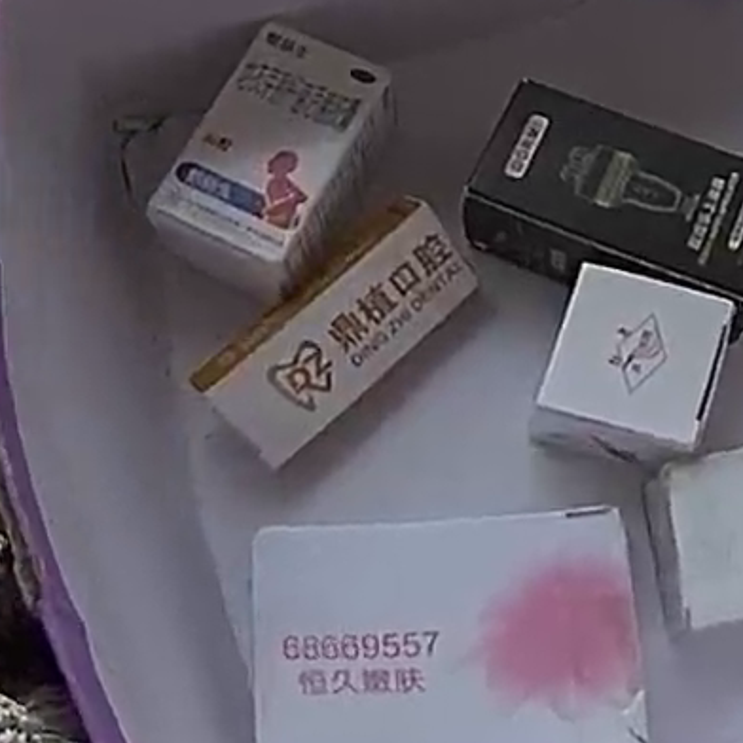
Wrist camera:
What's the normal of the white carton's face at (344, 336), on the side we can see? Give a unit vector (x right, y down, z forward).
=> [0.37, 0.19, -0.91]
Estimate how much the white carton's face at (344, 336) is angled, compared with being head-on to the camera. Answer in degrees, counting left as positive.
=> -21
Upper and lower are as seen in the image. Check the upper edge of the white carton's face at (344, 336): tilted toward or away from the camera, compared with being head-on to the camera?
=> toward
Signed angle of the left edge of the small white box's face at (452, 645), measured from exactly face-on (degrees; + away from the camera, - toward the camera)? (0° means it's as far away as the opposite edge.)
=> 1
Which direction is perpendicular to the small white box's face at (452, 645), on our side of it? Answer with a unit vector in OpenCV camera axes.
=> [-0.08, -0.27, -0.96]
